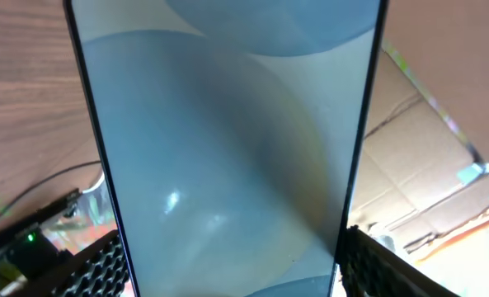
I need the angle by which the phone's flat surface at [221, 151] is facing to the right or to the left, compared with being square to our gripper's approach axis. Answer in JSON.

{"direction": "right", "degrees": 1}

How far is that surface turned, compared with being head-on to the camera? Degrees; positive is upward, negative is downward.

-23

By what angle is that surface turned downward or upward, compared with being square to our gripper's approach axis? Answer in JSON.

{"direction": "up", "degrees": 4}

